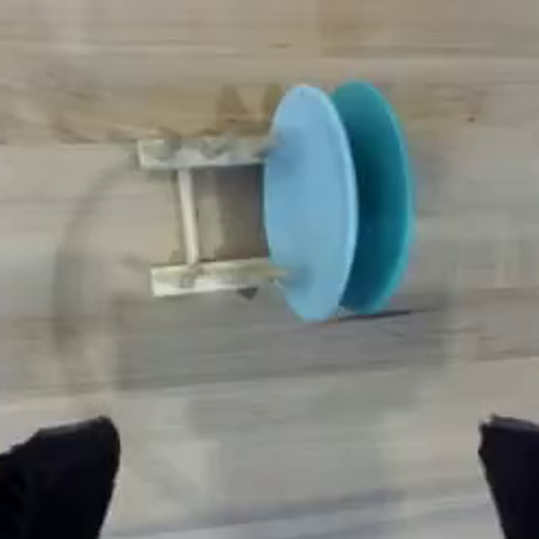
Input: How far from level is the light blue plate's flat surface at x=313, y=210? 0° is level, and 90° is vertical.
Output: 82 deg
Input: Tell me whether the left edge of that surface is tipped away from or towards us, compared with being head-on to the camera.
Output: away
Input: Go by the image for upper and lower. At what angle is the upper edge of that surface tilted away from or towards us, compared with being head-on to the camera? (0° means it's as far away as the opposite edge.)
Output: 5 deg towards
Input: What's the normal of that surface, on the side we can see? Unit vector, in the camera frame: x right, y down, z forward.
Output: x=-0.94, y=0.06, z=-0.33
